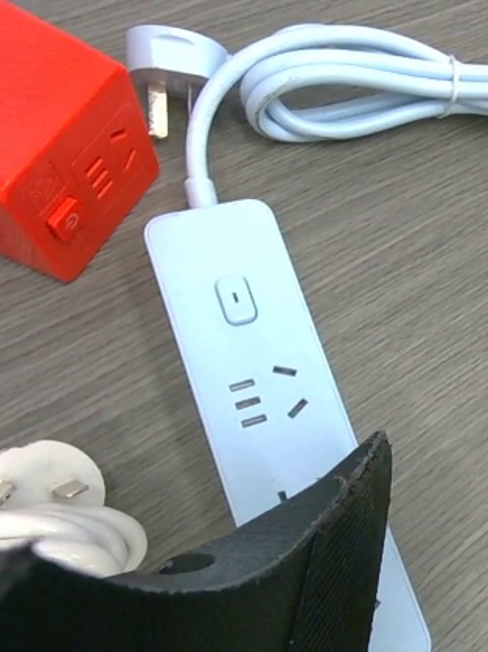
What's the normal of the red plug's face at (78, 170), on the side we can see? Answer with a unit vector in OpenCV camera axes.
[0.86, 0.42, -0.27]

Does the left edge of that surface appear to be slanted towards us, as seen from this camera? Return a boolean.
true

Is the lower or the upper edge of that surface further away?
lower

